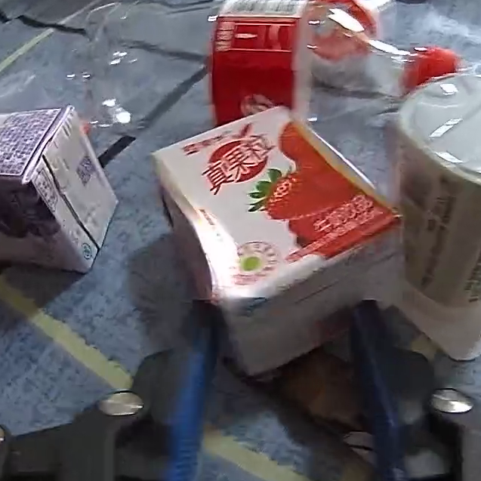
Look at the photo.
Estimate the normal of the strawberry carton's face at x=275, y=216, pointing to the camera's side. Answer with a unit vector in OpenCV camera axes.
[-0.24, -0.61, -0.76]
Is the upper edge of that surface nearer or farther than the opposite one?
Farther.
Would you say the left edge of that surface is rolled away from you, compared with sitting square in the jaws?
Yes.
